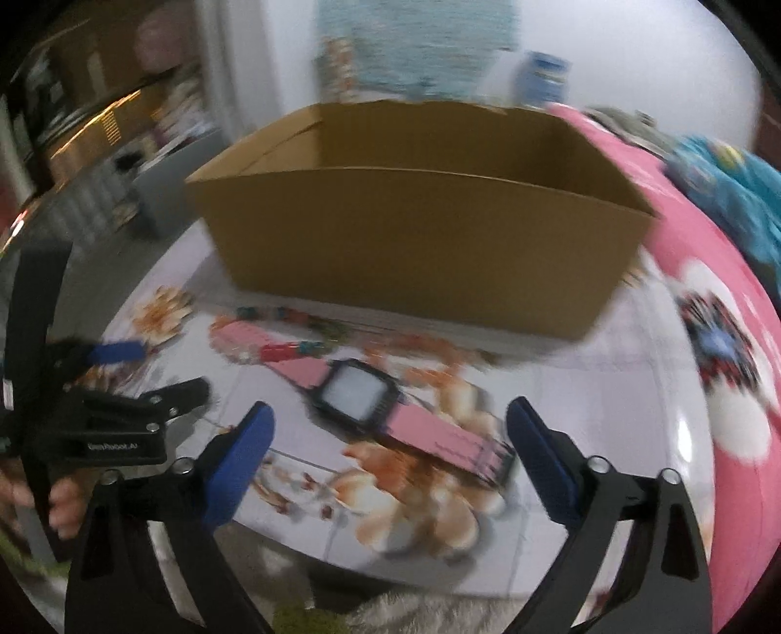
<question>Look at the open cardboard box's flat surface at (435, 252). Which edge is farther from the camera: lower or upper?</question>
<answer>Lower</answer>
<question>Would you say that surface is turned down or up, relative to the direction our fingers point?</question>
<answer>Down</answer>
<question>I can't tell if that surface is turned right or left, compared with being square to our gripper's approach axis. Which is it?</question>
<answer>Left</answer>
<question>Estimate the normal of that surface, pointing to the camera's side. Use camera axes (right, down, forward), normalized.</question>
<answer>x=-0.18, y=0.77, z=-0.61</answer>
